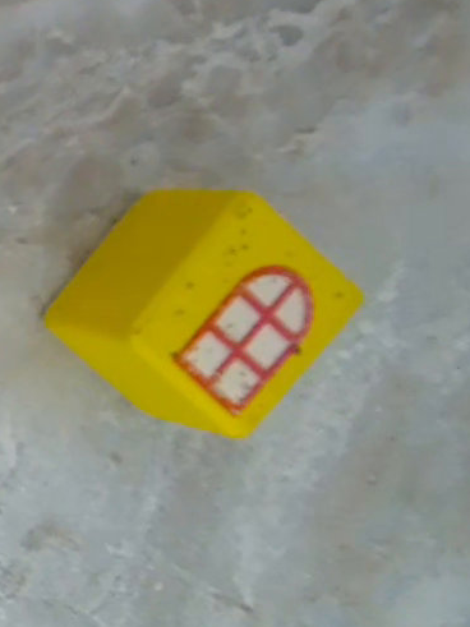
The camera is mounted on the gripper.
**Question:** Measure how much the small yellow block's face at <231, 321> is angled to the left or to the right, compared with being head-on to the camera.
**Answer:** right by 45 degrees

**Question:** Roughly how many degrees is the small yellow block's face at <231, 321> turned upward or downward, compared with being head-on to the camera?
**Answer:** down by 11 degrees

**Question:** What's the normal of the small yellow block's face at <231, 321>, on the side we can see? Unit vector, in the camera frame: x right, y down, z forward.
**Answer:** [0.70, 0.13, -0.71]

